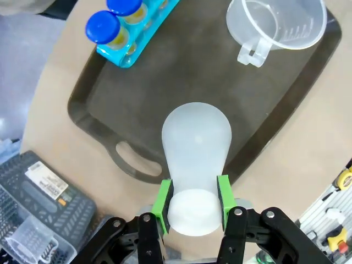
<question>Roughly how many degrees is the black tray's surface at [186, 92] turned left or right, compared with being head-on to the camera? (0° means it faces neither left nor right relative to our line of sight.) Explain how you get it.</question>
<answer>Normal (right, down, forward): (-0.08, 0.31, -0.95)
Result: left by 2 degrees</answer>
